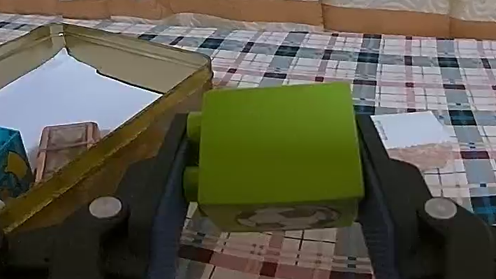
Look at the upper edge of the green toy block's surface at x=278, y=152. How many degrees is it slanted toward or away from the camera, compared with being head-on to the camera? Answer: 22 deg away from the camera
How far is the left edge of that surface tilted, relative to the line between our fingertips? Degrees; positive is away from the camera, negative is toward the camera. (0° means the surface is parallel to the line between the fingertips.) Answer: 2
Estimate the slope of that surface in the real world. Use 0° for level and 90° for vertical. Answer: 30 deg
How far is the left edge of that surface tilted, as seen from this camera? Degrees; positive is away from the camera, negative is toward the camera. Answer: 1
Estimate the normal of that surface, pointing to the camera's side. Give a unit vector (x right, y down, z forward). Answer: x=-0.08, y=-0.40, z=-0.91
